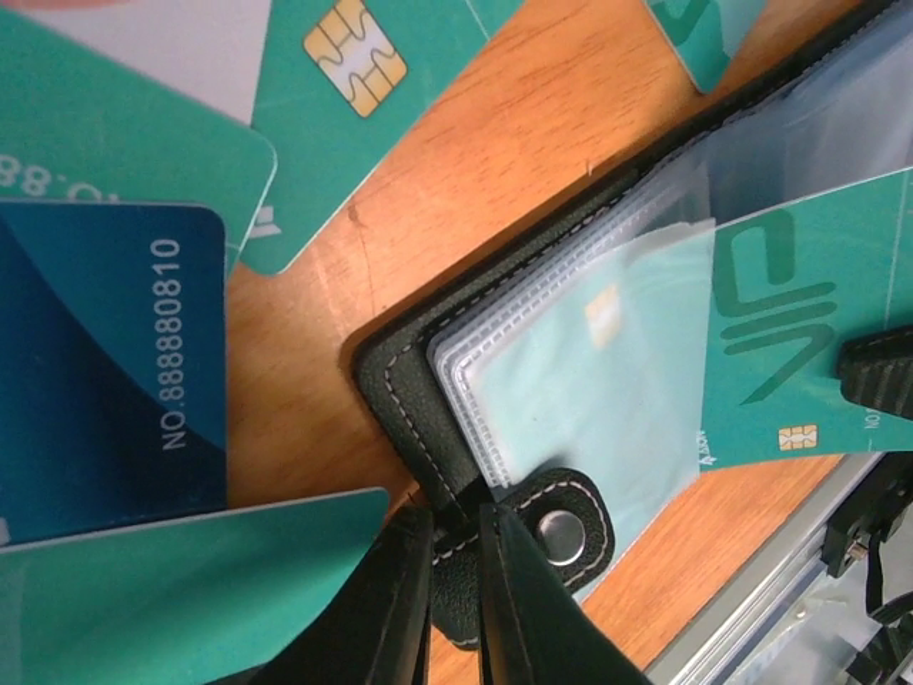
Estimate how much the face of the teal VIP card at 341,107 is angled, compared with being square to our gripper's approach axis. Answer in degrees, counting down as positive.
6
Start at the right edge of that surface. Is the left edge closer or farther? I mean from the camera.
Closer
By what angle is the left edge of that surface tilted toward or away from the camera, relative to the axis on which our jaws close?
35 degrees toward the camera
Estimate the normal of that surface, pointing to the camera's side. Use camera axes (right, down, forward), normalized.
(0.57, 0.44, -0.70)
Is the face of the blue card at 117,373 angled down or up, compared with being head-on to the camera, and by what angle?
29 degrees down
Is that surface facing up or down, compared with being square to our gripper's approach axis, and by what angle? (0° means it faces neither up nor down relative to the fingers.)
5 degrees down
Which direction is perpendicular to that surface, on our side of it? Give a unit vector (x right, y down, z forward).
(0.55, 0.44, -0.71)
